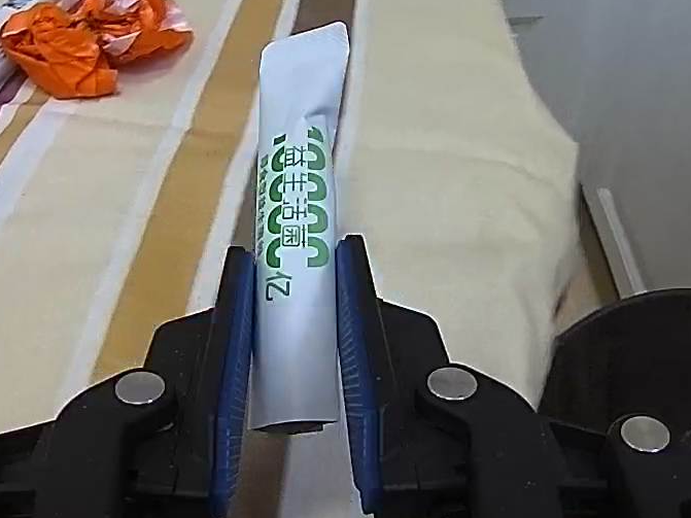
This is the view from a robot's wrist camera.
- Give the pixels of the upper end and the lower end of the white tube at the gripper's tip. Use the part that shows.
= (300,20) and (290,431)
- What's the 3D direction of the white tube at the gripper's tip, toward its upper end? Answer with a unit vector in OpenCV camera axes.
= [-0.03, -0.85, 0.52]
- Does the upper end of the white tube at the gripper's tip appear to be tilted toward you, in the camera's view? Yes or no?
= no
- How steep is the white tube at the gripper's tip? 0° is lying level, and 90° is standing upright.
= 6°
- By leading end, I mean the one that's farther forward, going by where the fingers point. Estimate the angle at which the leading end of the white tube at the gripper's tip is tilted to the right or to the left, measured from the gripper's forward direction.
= to the right by 2°
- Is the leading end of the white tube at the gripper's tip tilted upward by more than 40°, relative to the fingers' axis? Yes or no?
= no
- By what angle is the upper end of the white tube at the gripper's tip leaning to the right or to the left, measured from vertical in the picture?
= to the right by 1°
